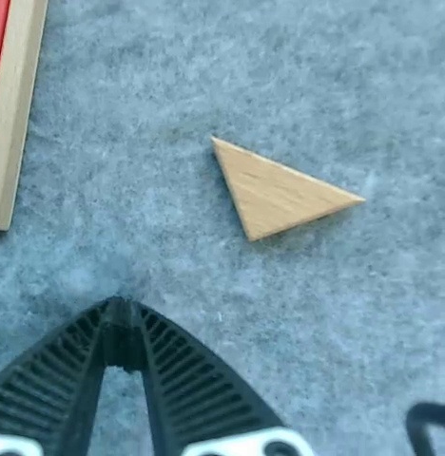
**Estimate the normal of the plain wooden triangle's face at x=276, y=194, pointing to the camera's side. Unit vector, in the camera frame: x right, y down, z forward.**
(-0.05, -0.10, -0.99)

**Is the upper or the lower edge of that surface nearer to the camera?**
The lower edge.

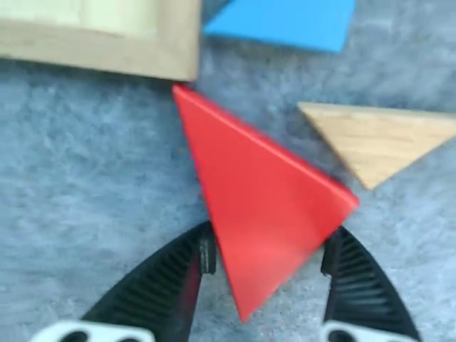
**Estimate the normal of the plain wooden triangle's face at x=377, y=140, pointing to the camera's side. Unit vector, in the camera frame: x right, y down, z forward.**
(-0.05, 0.47, -0.88)

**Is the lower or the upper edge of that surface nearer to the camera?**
The upper edge.

